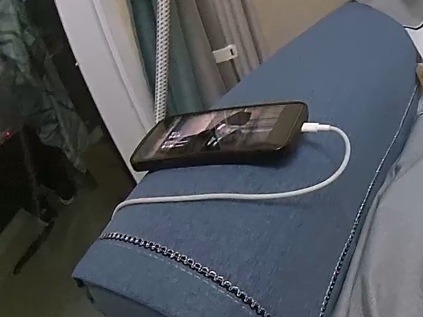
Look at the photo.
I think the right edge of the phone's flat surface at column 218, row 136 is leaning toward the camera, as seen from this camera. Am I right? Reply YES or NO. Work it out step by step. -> Normal (right, down, forward): x=-0.33, y=-0.79, z=-0.52
Result: YES
